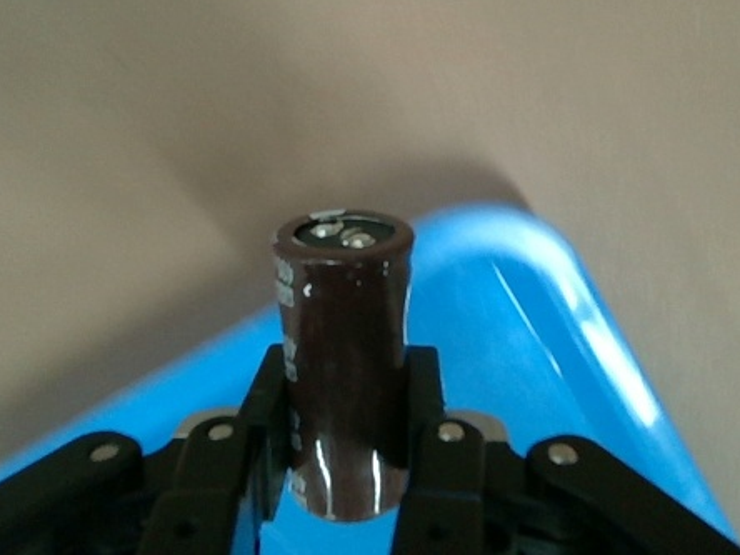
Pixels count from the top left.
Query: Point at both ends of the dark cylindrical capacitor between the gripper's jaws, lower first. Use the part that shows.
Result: (347, 521) and (341, 210)
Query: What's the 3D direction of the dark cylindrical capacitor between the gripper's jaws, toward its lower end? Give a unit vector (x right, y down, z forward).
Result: x=0.01, y=0.94, z=0.34
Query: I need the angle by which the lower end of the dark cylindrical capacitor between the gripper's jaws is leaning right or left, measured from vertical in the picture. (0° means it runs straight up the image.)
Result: 1 deg right
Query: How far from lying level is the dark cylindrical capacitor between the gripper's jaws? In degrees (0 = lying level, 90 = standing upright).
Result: 1 deg
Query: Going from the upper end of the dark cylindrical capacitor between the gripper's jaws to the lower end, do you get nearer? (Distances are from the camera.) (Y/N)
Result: N
